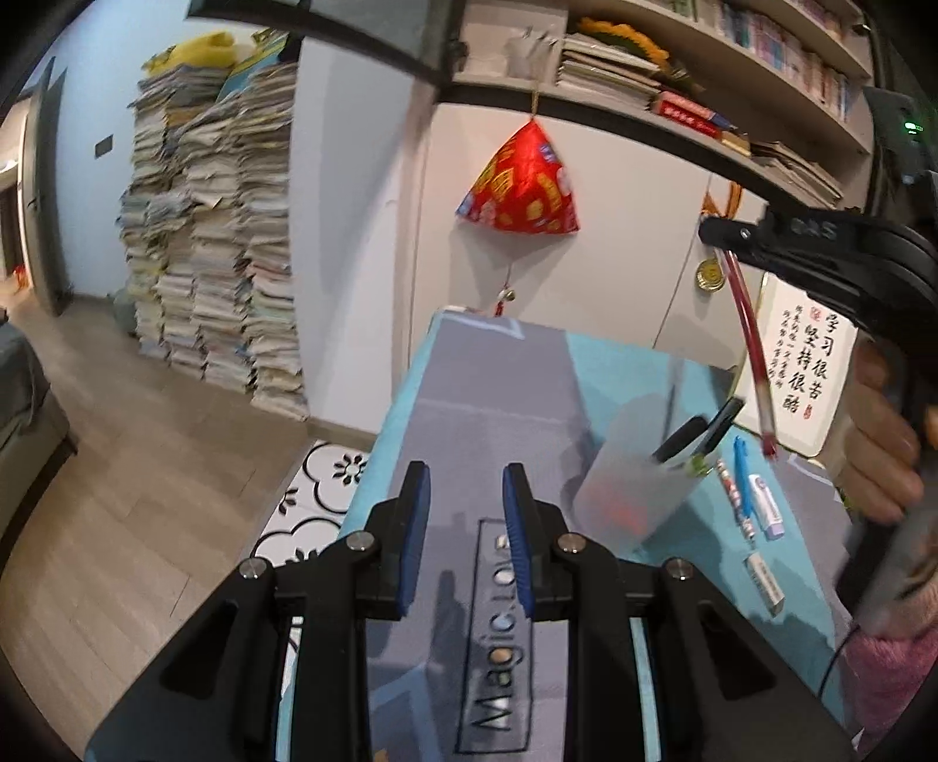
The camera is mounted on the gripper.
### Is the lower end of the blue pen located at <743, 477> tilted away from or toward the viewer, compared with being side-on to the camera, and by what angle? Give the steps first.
Ends: lower <747, 519>; upper <737, 436>
Axis, upper to lower (right, down, forward): x=-0.52, y=0.38, z=-0.76
Result: toward the viewer by 53°

